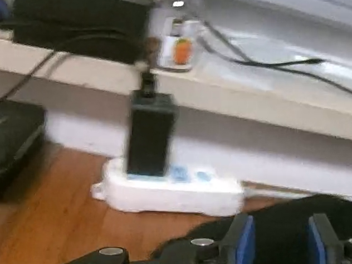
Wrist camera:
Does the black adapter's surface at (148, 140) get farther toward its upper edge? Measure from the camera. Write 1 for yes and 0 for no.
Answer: 0
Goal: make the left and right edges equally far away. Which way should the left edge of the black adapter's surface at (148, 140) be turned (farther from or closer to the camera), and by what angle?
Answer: Turn it 3° farther from the camera.
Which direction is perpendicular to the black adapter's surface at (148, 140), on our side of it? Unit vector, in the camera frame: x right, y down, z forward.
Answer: (0.11, 0.41, -0.91)
